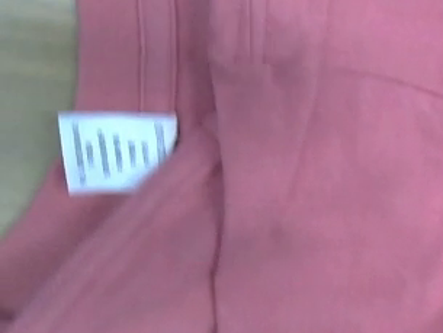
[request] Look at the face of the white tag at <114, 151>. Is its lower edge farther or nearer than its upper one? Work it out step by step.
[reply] Normal (right, down, forward): (0.14, 0.24, -0.96)
Result: Farther
